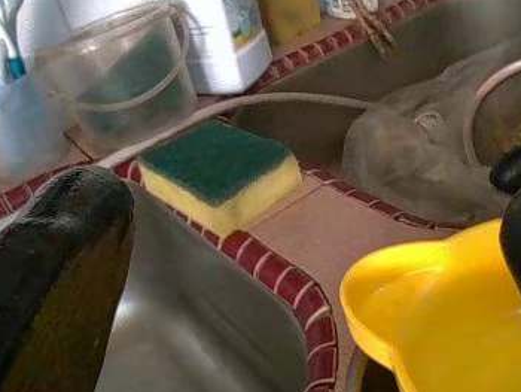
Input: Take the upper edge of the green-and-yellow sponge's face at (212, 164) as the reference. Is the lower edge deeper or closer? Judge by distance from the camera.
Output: closer
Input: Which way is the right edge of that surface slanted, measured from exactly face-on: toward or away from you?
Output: toward
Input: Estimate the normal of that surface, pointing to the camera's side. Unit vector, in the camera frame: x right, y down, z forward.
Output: (-0.20, -0.78, -0.59)
